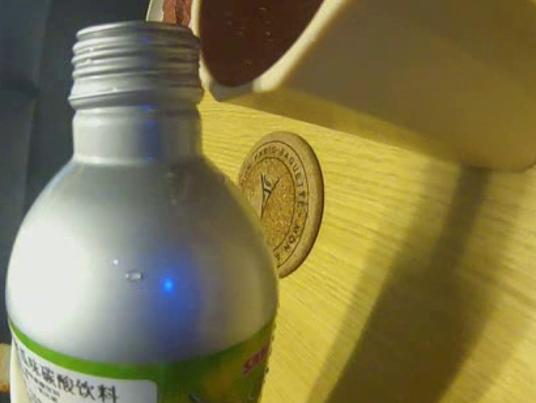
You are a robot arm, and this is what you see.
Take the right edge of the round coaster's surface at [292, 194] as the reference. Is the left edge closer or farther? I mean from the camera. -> Farther
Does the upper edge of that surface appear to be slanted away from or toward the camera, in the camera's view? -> Away
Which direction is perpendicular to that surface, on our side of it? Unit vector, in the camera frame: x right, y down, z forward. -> x=-0.81, y=-0.17, z=-0.56
